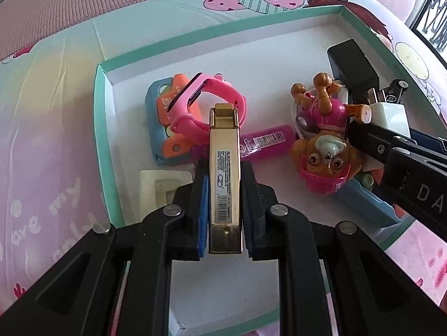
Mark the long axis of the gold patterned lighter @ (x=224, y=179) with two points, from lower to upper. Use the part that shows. (x=225, y=253) and (x=223, y=103)
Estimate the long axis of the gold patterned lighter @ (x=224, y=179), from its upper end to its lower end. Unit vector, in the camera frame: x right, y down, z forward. (0.01, 0.96, -0.27)
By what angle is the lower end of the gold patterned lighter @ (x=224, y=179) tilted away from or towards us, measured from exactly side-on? 15 degrees towards us
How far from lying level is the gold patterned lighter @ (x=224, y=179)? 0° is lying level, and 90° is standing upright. 2 degrees
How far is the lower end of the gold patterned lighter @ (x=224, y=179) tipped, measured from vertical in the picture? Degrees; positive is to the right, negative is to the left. 1
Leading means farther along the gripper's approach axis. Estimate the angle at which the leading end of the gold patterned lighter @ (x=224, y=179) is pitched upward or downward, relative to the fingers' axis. 44 degrees upward
